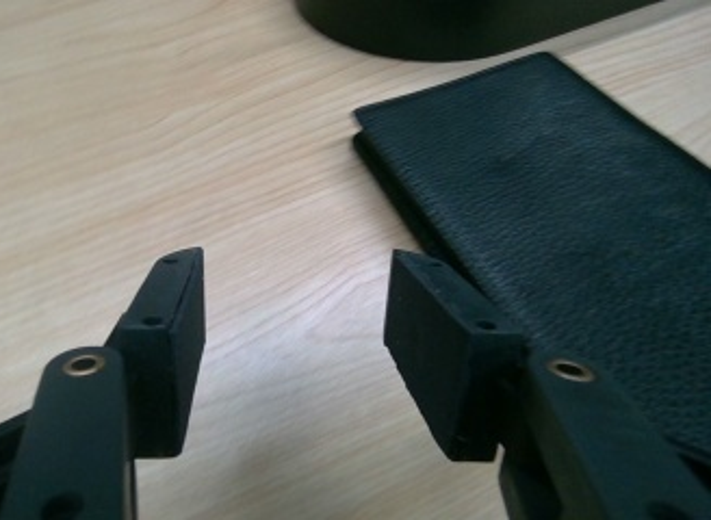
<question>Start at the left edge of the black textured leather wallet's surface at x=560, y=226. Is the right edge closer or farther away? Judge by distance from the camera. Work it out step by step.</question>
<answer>Normal (right, down, forward): (0.11, -0.51, -0.85)
Result: farther away</answer>
